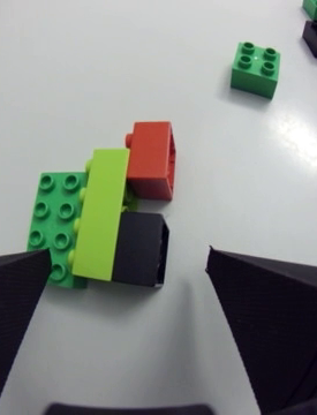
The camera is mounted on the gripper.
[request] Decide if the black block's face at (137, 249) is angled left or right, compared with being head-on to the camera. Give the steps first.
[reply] Normal (right, down, forward): (-0.21, -0.24, -0.95)
Result: left
